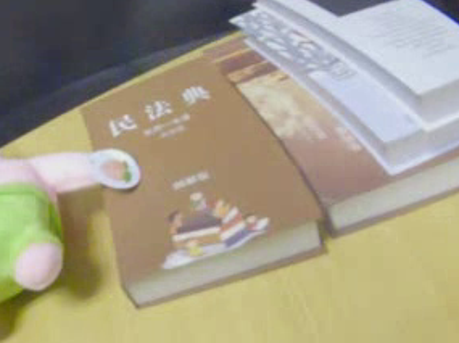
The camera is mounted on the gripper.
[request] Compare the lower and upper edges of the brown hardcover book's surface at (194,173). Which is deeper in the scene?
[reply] Upper.
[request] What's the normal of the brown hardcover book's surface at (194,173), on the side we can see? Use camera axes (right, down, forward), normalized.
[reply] x=-0.28, y=-0.69, z=-0.67
